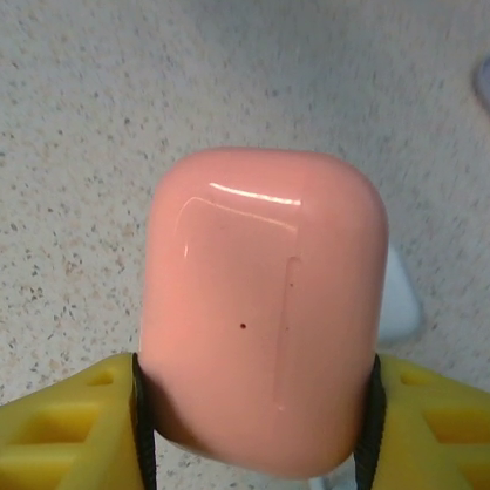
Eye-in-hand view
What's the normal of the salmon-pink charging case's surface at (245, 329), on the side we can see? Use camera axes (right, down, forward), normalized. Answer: x=-0.24, y=0.14, z=-0.96
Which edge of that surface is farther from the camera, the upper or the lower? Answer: the lower edge
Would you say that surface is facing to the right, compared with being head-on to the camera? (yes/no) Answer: no
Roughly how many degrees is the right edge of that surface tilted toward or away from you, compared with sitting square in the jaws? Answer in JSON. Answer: {"direction": "toward", "degrees": 12}
